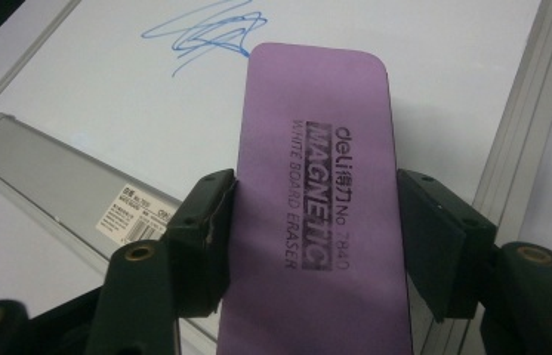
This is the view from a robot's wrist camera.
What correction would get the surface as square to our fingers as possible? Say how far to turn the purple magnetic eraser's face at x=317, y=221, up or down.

turn it 39° down

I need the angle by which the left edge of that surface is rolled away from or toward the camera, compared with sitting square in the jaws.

0°

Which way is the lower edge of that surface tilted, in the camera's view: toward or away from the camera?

toward

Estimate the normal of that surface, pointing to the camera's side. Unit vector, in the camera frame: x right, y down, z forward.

x=-0.01, y=-0.36, z=-0.93

